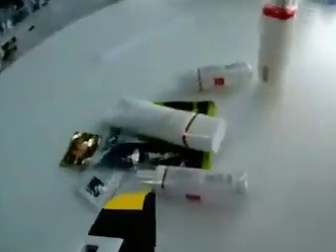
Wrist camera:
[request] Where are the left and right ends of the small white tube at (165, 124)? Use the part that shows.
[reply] (107, 107) and (224, 138)
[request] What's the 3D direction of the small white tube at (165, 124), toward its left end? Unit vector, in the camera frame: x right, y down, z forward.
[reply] [-0.80, -0.20, 0.57]
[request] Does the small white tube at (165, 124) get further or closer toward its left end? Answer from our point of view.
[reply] further
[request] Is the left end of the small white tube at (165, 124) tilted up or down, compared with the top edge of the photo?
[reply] up
